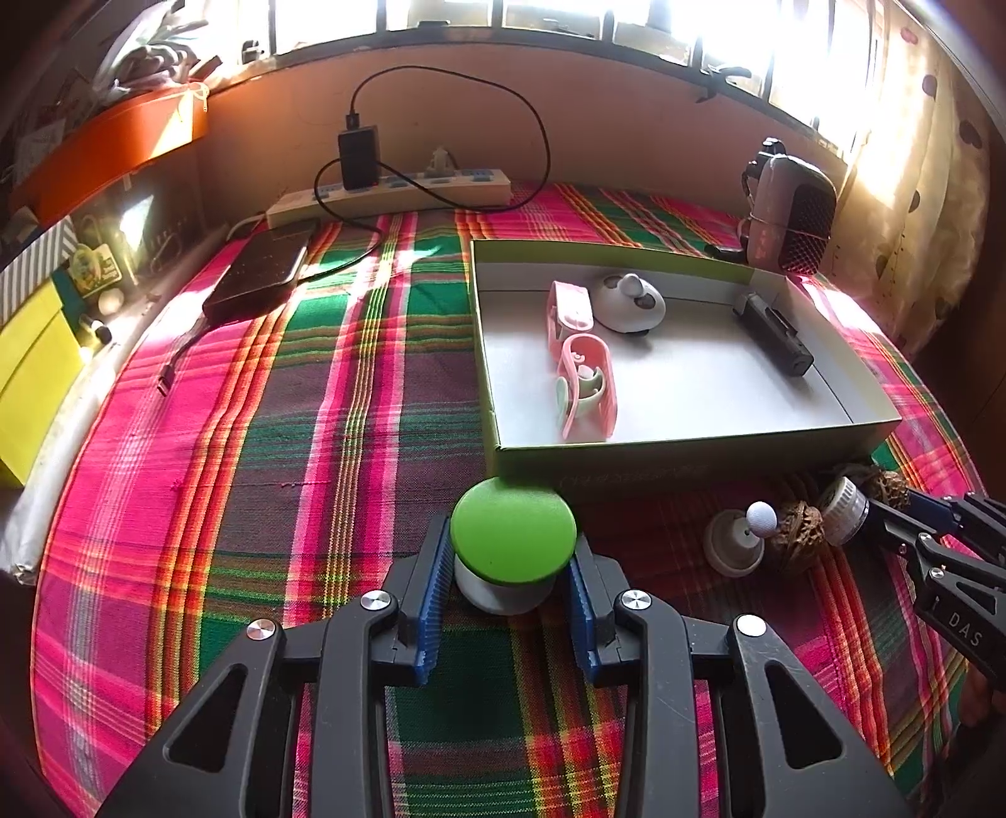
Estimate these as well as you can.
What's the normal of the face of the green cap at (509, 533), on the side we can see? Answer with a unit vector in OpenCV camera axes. (0.04, -0.73, -0.68)
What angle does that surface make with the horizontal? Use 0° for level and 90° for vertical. 4 degrees.
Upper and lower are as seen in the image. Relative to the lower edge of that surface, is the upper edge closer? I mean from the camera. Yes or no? No.
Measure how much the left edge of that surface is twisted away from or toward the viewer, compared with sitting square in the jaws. Toward the viewer by 2 degrees.
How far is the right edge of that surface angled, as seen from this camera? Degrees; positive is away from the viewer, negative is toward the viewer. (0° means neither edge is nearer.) 4
